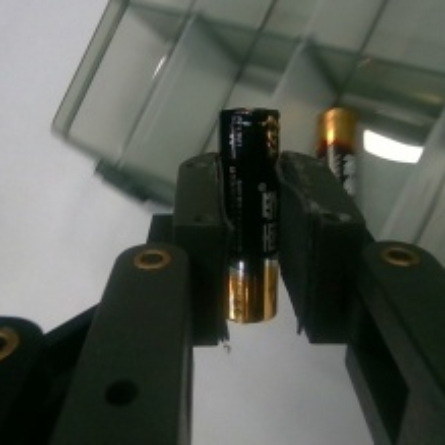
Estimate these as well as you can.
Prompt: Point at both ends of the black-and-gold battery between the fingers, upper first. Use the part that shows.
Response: <251, 108> and <255, 322>

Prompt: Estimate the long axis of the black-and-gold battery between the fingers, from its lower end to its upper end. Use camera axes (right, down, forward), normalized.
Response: [-0.03, -0.98, -0.22]

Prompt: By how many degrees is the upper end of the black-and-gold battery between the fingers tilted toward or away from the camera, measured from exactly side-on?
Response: 12° toward

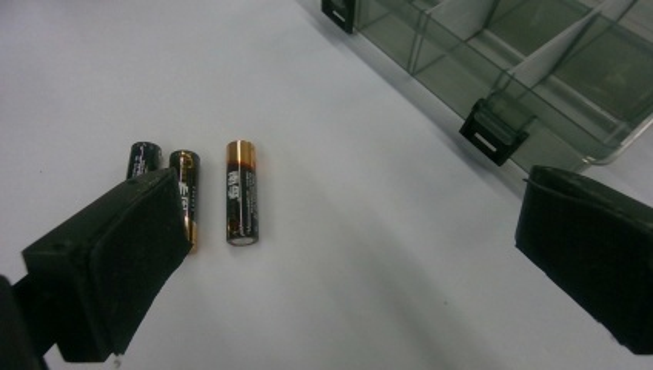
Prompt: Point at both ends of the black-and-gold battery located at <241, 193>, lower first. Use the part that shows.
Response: <242, 245> and <239, 141>

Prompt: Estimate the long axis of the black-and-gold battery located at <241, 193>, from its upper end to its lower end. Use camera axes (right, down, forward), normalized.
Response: [0.12, 0.91, -0.39]

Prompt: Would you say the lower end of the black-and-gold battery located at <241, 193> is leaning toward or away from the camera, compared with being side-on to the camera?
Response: Toward

